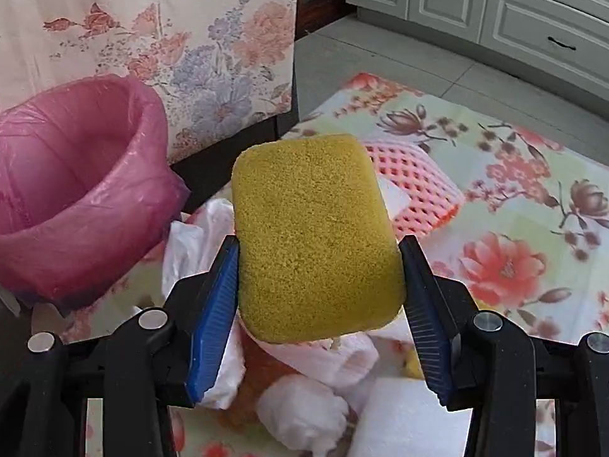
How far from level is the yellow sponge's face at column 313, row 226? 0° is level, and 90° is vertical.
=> 12 degrees
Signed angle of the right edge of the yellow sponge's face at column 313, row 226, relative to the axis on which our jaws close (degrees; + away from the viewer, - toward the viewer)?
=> -3
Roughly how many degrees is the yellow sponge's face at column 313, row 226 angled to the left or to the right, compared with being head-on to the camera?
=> 4 degrees to the left
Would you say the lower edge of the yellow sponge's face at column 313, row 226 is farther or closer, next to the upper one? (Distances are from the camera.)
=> closer
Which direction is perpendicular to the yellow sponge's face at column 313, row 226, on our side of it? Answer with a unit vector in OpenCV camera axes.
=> [-0.09, -0.42, -0.90]
